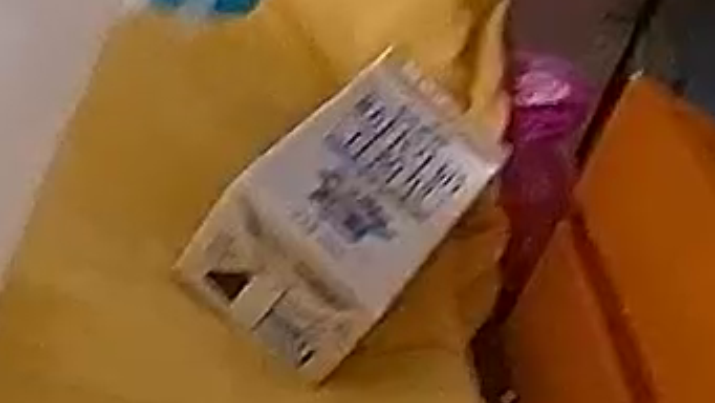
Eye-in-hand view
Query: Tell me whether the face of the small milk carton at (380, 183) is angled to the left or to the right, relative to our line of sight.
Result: right
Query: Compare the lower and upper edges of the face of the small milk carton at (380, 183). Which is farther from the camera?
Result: upper
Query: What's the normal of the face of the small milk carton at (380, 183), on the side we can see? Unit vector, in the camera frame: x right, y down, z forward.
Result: x=0.50, y=-0.66, z=-0.56
